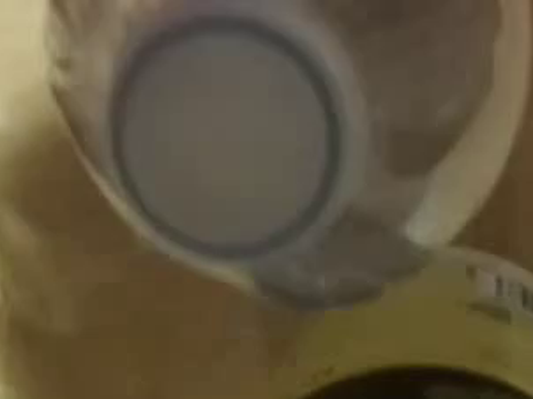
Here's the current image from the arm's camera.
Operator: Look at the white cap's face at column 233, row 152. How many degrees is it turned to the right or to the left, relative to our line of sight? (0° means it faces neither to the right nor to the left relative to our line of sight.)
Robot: 8 degrees left.
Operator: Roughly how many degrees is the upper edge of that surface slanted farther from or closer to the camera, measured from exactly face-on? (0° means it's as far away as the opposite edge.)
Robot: 7 degrees closer.
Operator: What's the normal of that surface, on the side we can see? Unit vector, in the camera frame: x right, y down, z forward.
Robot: (-0.11, 0.15, -0.98)
